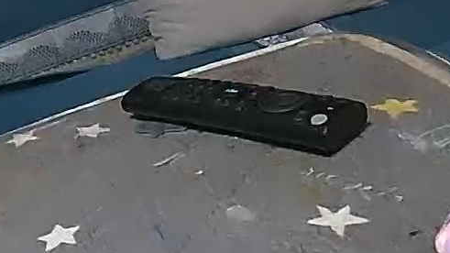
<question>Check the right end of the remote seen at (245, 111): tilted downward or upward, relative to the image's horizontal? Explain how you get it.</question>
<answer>Ends: right (365, 135); left (123, 92)
Result: down</answer>
